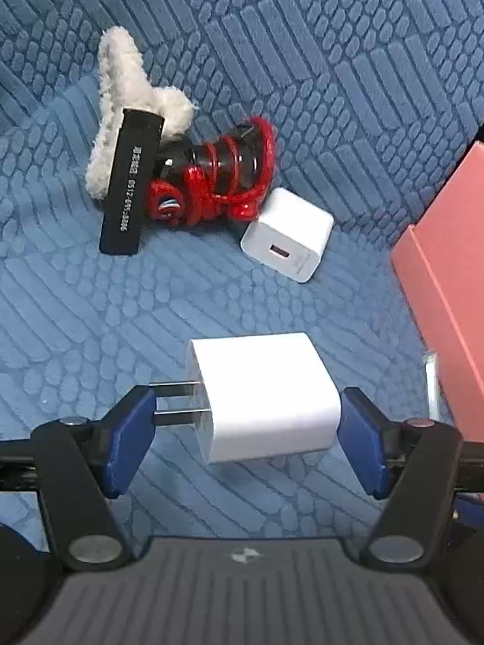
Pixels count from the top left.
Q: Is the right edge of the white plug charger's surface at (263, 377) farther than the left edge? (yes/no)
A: Yes
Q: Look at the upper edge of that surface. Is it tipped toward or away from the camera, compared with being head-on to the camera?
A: Away from the camera
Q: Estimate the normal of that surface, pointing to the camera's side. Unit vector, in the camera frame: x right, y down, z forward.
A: x=0.12, y=-0.71, z=-0.69
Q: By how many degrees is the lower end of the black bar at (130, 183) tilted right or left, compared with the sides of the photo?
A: Left by 11 degrees
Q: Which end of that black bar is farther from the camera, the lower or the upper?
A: The lower end
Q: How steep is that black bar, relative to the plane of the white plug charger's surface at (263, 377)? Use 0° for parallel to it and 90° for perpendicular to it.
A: 69 degrees
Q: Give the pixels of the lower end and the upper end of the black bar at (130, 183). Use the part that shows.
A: (117, 256) and (145, 111)
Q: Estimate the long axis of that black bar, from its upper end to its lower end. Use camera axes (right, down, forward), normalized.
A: x=-0.23, y=0.89, z=0.40
